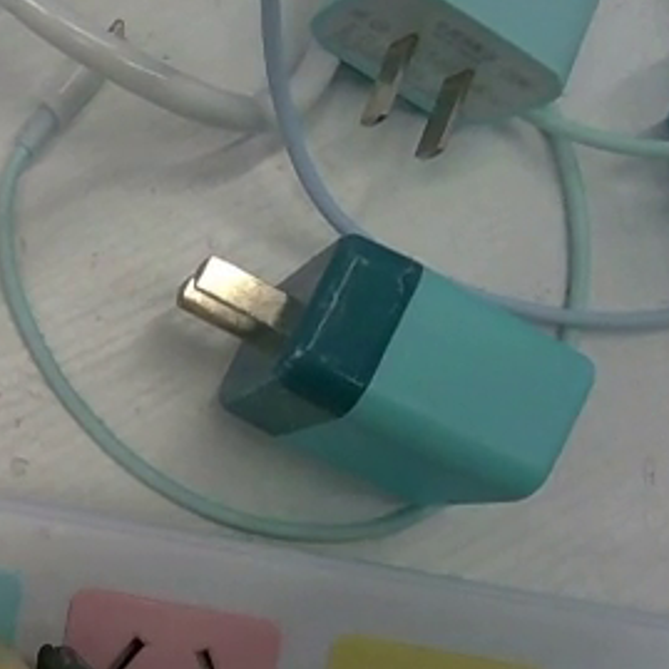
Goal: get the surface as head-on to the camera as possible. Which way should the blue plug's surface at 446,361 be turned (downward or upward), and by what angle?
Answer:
Turn it 8 degrees down.
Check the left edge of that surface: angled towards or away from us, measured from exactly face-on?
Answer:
Towards.
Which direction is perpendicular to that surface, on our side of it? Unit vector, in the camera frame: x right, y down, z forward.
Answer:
[0.38, -0.16, -0.91]
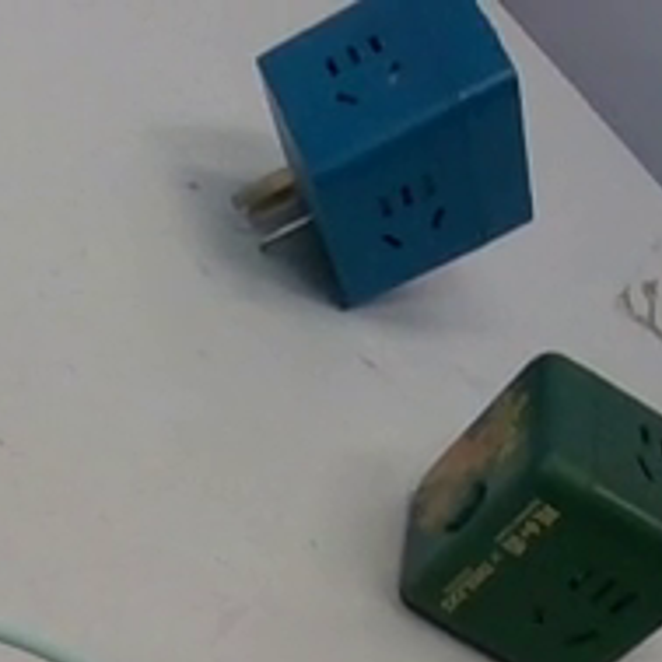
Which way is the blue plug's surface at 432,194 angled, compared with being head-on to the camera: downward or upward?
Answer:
Down.
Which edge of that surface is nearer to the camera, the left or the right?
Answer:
Left.
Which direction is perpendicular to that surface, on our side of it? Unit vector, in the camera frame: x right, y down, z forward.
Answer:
[0.27, 0.63, -0.73]
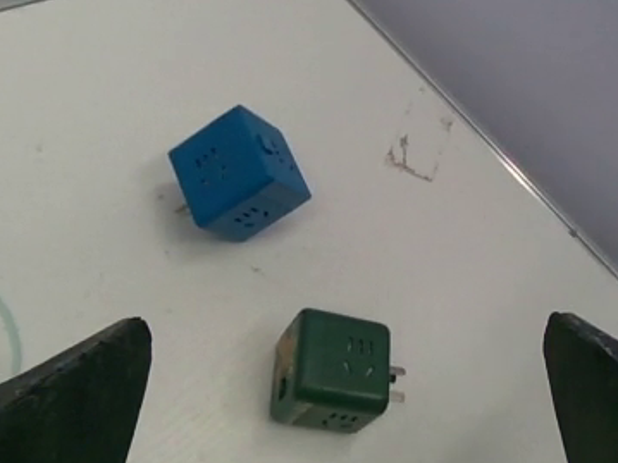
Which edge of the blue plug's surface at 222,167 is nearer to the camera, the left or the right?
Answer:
Right.
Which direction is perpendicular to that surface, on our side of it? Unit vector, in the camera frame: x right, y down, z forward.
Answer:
[-0.42, -0.13, -0.90]
